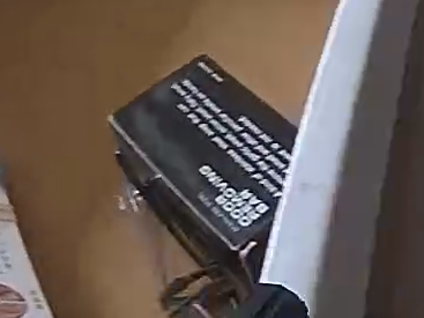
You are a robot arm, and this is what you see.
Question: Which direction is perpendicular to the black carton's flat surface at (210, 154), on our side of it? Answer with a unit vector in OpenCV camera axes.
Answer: x=-0.21, y=-0.65, z=-0.73

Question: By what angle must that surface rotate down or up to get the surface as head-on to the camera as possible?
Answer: Turn it 42 degrees down

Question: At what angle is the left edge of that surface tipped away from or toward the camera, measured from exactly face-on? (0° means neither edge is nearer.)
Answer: 16 degrees away

